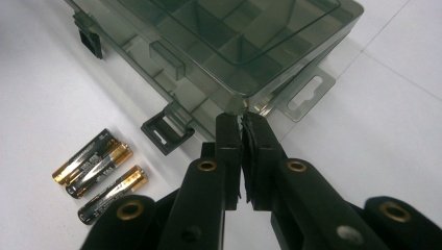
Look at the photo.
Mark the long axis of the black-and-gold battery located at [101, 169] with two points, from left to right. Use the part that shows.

[69, 194] and [128, 147]

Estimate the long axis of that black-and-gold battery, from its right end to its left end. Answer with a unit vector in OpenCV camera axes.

x=-0.75, y=0.63, z=-0.18

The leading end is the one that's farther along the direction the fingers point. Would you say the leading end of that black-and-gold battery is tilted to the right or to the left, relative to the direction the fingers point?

To the right.

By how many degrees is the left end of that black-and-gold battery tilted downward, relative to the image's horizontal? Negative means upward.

38

